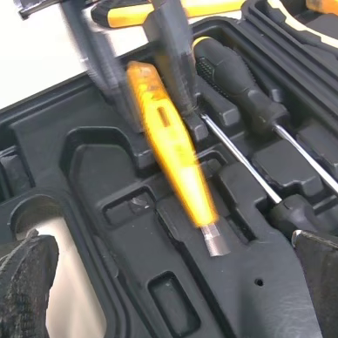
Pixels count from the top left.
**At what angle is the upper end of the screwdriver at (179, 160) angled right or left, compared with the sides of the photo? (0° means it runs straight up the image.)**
24° left

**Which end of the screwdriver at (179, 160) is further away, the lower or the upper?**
The upper end

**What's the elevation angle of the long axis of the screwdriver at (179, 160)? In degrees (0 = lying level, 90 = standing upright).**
8°

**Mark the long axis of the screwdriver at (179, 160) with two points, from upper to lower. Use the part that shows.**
(135, 60) and (221, 255)

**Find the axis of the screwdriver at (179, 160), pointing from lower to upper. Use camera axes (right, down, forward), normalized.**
[-0.35, -0.81, 0.47]

